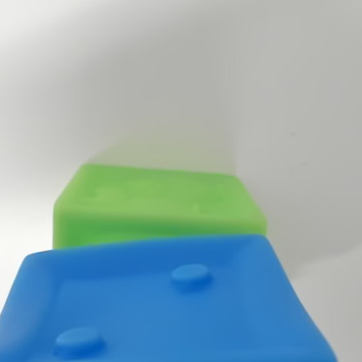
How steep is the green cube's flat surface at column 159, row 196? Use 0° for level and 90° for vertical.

88°

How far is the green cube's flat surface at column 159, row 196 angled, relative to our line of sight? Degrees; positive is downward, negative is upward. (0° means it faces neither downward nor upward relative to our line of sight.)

-75

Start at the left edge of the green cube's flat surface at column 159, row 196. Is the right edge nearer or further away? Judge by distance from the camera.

Further away

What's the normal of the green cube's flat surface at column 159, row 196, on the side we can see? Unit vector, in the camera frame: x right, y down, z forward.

[0.09, -0.97, -0.23]

